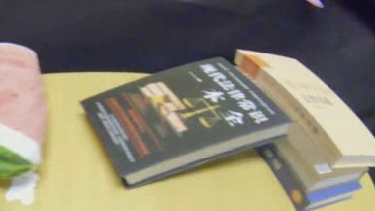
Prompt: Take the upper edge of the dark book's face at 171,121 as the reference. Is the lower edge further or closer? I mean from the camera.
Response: closer

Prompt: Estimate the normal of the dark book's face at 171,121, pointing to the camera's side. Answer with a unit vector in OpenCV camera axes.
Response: (-0.07, -0.66, -0.75)

